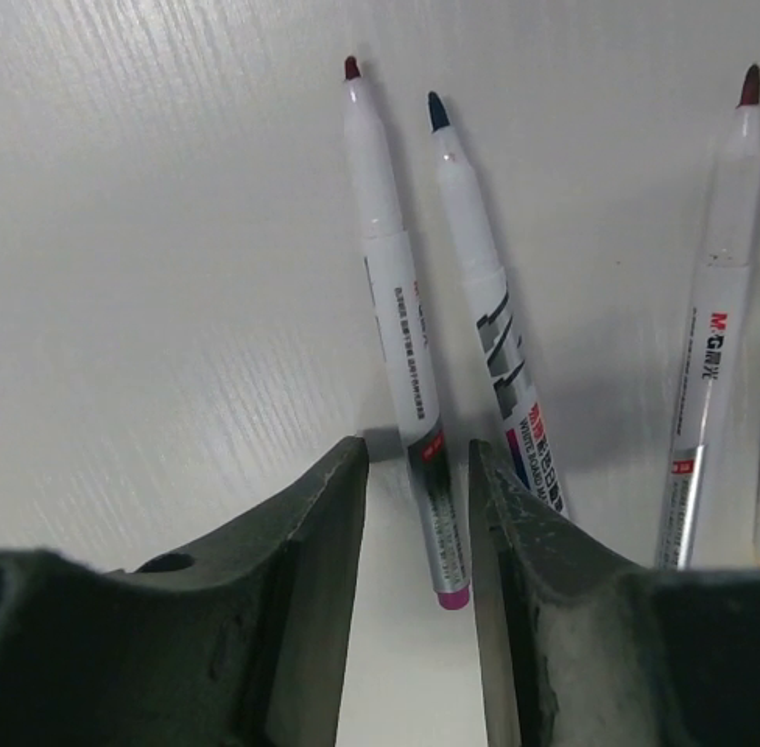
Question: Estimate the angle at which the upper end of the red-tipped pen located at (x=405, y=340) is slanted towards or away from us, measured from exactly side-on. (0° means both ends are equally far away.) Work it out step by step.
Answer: Ends: upper (x=350, y=56); lower (x=457, y=609)
Axis, lower to upper (right, down, forward): [-0.20, -0.92, -0.33]
Result: 20 degrees towards

